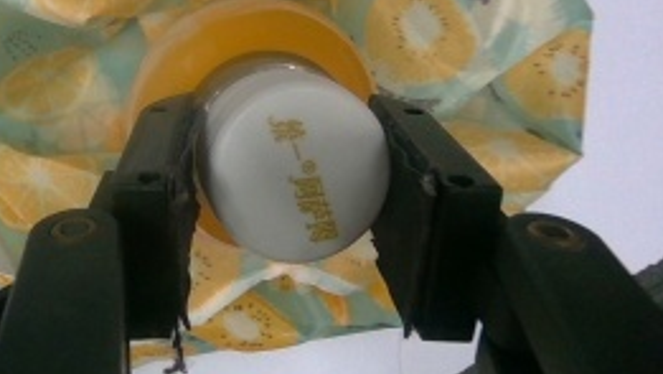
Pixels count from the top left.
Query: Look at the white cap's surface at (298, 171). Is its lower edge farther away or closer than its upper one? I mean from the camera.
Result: Farther away.
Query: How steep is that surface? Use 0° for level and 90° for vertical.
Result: 8 degrees.
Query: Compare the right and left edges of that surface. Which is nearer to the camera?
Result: Left.
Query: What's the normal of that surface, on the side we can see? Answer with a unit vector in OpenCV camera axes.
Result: x=0.25, y=0.18, z=-0.95
